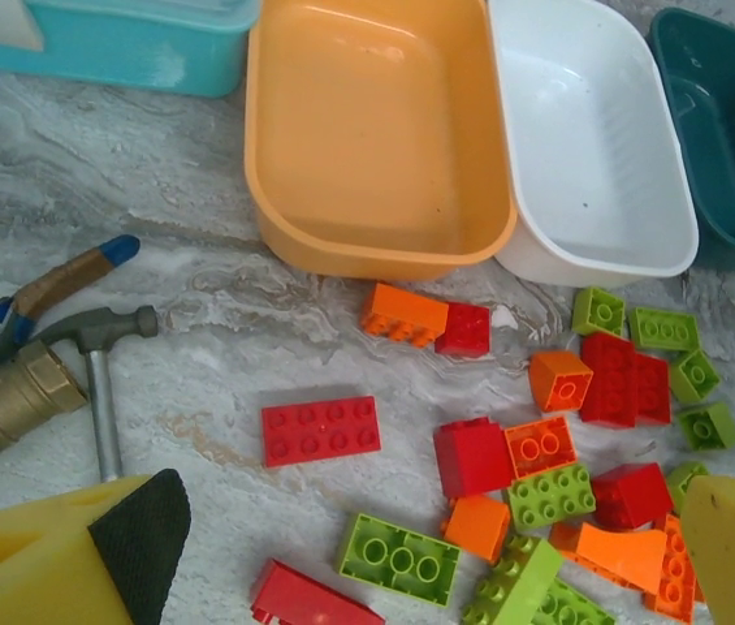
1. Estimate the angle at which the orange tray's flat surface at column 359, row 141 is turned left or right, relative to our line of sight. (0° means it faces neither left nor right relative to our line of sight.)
18° right
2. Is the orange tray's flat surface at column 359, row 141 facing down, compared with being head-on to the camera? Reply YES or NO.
NO
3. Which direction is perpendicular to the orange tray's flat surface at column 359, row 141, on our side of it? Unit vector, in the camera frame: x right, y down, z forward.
(0.26, -0.30, -0.92)
